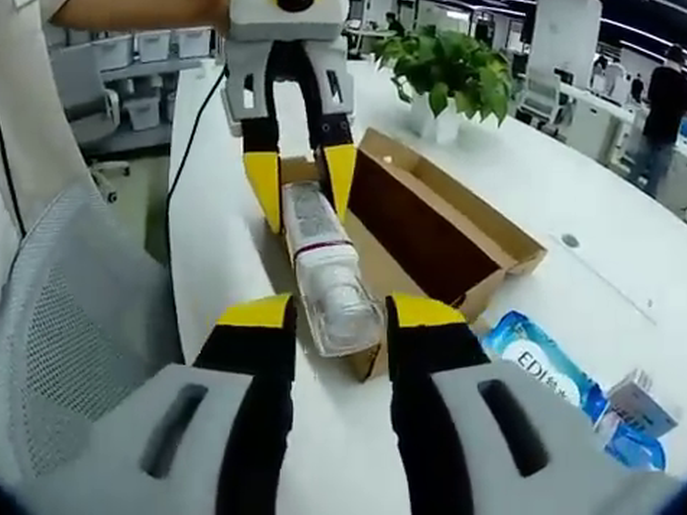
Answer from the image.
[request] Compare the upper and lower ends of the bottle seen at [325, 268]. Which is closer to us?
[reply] The lower end
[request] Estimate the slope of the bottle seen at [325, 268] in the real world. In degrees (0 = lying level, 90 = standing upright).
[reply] 4°
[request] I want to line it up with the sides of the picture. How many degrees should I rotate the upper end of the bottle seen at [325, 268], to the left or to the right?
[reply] Turn it 19° to the right
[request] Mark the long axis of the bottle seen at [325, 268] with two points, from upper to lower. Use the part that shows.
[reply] [297, 182] and [356, 352]
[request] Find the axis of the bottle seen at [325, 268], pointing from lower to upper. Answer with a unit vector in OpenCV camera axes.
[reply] x=-0.27, y=-0.64, z=0.72
